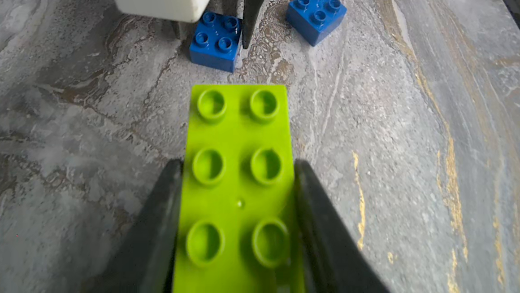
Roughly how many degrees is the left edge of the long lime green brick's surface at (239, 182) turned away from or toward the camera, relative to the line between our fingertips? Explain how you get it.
Normal (right, down, forward): x=0.04, y=-0.26, z=-0.97
Line between the fingertips: x=1.00, y=-0.02, z=0.05
Result: 0 degrees
